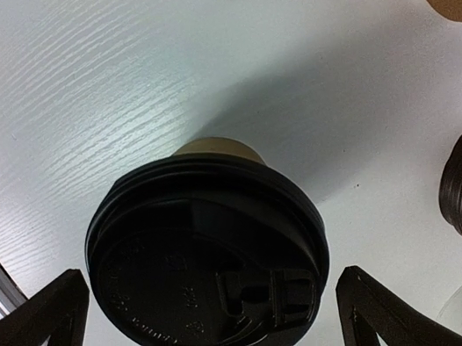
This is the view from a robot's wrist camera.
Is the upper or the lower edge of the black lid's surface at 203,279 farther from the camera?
Lower.
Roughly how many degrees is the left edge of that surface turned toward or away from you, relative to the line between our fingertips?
5° away.
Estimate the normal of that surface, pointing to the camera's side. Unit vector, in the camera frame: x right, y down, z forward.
[-0.03, 0.37, -0.93]
